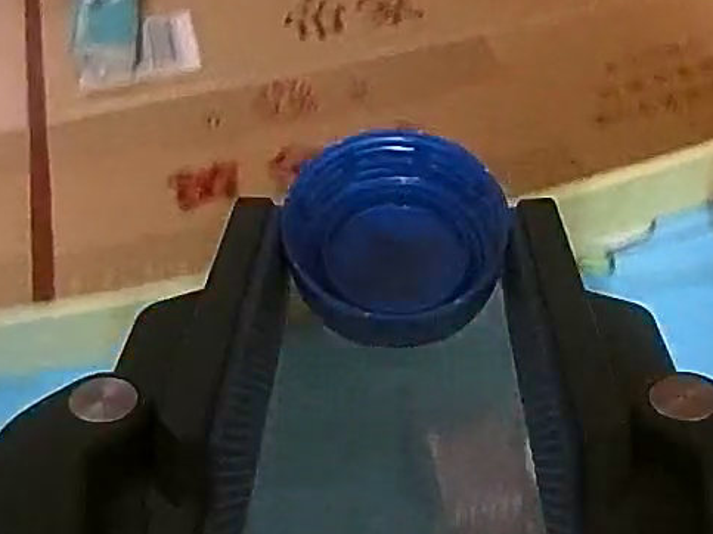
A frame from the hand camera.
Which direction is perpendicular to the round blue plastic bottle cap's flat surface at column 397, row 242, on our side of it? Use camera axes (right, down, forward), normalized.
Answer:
[-0.01, -0.22, -0.98]
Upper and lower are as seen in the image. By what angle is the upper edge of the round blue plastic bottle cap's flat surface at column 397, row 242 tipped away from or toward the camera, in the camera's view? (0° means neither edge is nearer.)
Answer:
Away by 14°.
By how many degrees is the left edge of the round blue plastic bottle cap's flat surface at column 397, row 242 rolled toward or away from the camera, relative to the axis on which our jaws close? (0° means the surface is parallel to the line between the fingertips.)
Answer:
Toward by 1°.
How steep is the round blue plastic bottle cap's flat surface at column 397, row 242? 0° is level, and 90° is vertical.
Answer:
19°.
